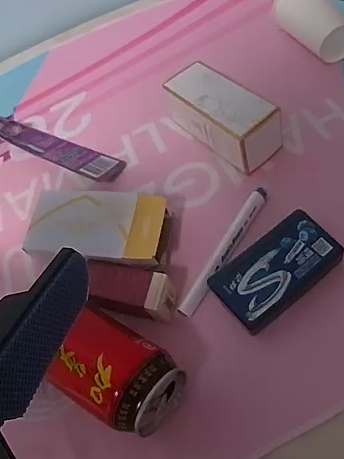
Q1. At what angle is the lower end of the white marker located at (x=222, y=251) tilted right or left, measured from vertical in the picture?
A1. 34° left

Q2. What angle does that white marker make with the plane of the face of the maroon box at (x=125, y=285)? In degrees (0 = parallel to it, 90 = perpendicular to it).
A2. 1°

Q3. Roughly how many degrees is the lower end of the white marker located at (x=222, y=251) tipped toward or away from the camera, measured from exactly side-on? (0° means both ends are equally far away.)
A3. 16° toward

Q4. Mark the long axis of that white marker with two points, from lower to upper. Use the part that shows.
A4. (x=180, y=313) and (x=263, y=188)

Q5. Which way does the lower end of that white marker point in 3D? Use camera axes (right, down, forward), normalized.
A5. [-0.57, 0.78, -0.24]

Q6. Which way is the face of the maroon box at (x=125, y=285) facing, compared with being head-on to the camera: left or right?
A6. Left

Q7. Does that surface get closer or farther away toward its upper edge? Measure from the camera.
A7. Farther away

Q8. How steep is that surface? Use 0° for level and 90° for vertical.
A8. 2°

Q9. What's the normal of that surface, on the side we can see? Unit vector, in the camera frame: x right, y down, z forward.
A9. [-0.26, -0.46, -0.85]

